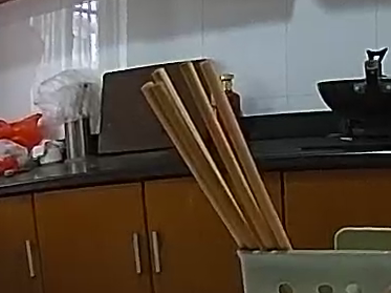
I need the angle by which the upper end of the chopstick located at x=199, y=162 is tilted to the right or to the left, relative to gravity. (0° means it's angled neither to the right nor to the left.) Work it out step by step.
Ends: upper x=149, y=74; lower x=251, y=250
Axis, lower to upper (right, down, forward): (-0.50, -0.84, -0.20)
Up: (-0.06, -1.00, -0.04)
Result: 27 degrees to the left
